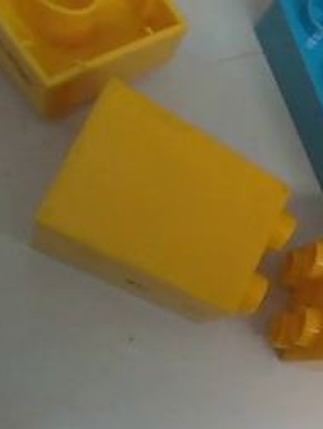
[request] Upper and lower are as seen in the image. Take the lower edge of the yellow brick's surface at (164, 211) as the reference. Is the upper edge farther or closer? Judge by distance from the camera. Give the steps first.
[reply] Normal (right, down, forward): x=0.17, y=-0.18, z=-0.97
Result: Farther
